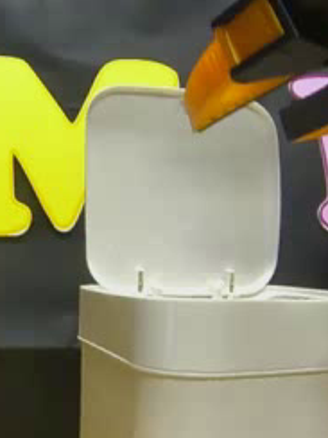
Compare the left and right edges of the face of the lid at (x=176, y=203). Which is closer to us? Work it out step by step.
Normal (right, down, forward): x=0.34, y=0.01, z=-0.94
Result: Left
